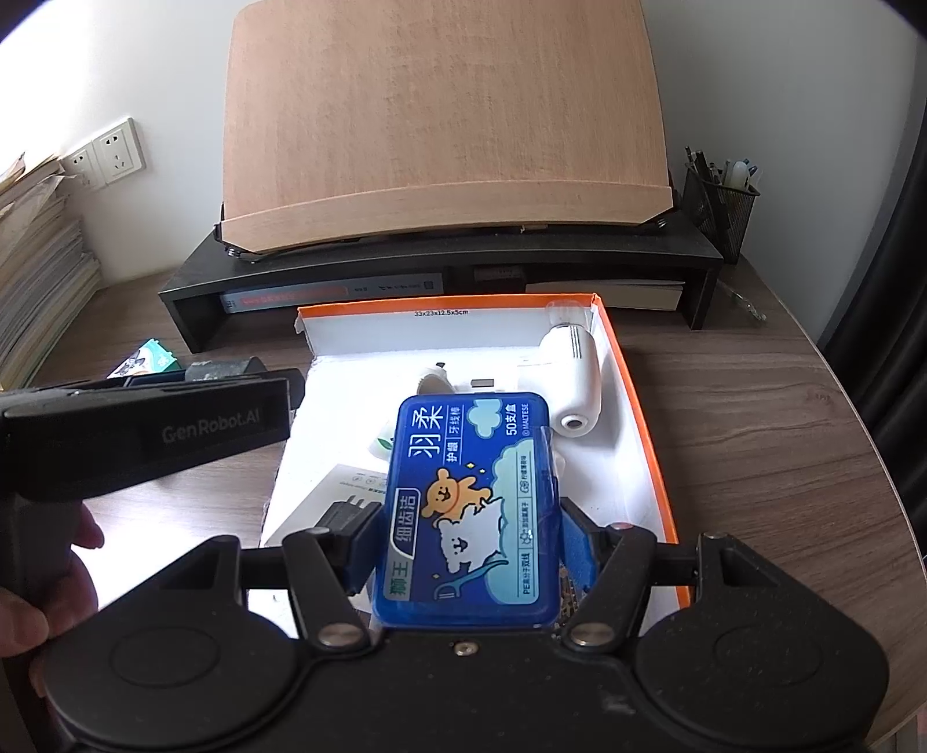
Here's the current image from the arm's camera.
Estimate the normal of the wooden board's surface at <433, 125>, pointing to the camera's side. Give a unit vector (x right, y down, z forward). [-0.01, 0.26, -0.97]
